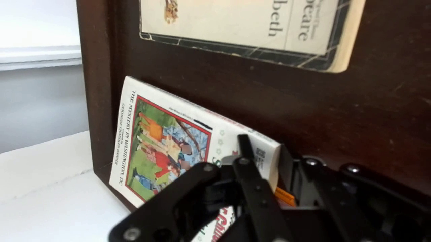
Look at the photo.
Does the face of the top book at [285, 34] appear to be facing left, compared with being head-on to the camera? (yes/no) yes
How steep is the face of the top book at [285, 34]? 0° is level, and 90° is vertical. 4 degrees
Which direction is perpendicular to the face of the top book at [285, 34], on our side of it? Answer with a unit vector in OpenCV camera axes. [-0.71, 0.21, -0.67]
